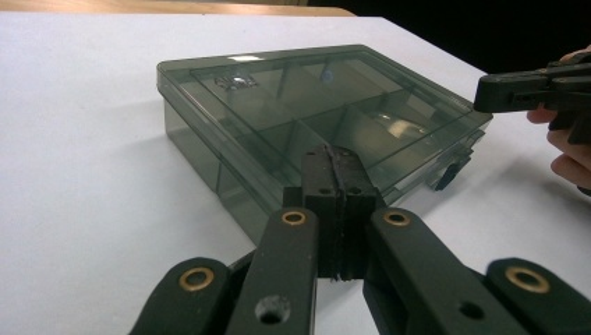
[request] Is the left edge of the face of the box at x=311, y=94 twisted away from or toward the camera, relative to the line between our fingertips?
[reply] toward
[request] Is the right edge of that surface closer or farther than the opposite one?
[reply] farther
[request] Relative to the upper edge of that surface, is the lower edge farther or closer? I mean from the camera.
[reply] closer
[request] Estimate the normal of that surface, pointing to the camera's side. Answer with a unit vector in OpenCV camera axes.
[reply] [0.24, -0.74, -0.63]
